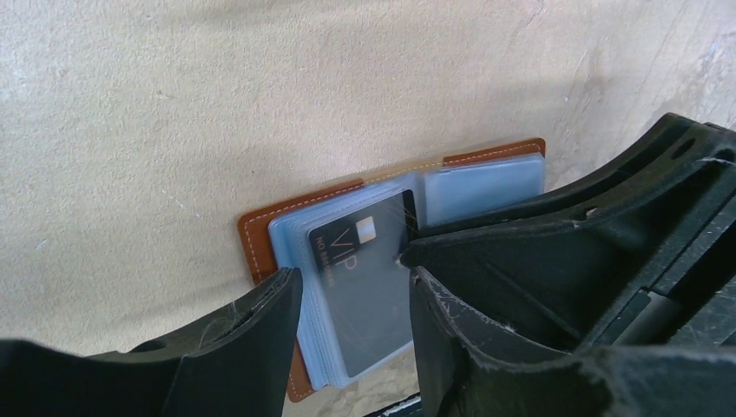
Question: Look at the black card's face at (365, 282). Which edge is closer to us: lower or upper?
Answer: the upper edge

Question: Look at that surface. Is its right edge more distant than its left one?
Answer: yes

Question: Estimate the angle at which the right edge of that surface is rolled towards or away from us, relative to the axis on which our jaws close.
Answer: 28° away from us

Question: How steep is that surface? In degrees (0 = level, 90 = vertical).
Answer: 4°

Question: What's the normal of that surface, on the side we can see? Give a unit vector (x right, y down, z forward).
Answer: [0.47, 0.22, -0.86]

